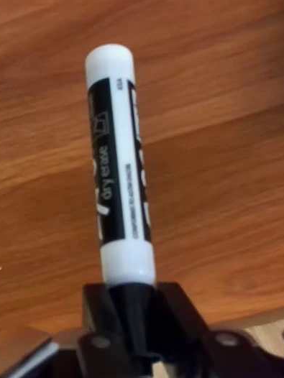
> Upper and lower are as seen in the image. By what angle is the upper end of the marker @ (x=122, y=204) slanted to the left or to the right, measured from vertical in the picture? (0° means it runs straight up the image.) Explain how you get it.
Ends: upper (x=109, y=44); lower (x=135, y=355)
Result: Left by 5°
